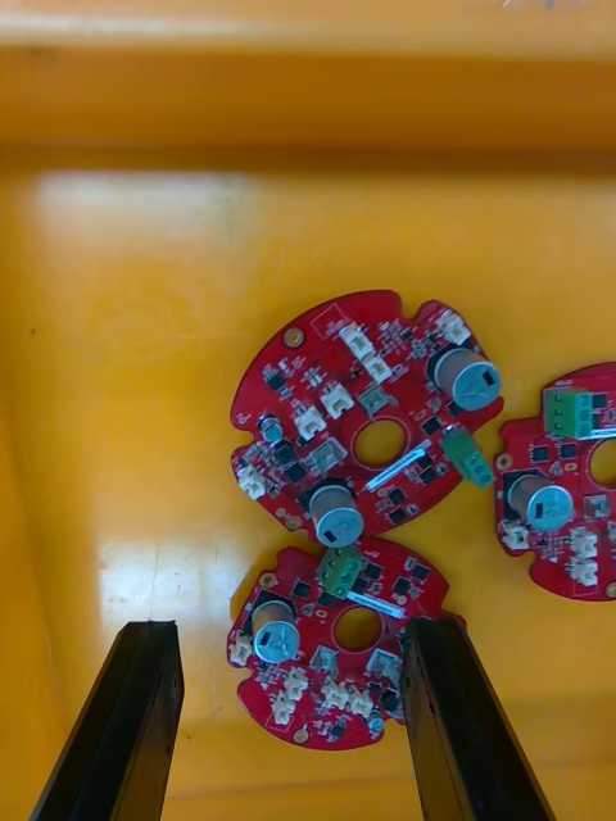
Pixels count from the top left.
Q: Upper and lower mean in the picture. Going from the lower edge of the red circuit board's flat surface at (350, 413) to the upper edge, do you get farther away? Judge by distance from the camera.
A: no
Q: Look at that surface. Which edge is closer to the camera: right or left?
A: left
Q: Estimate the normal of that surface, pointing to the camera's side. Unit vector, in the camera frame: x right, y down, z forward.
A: (0.19, 0.42, -0.89)
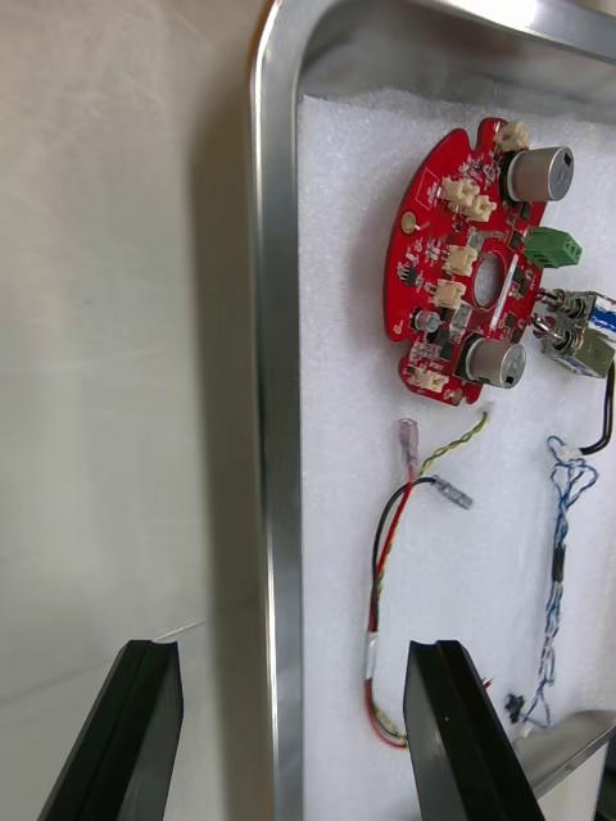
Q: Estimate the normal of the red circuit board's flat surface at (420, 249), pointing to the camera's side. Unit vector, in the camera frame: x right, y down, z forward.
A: (0.55, 0.24, -0.80)
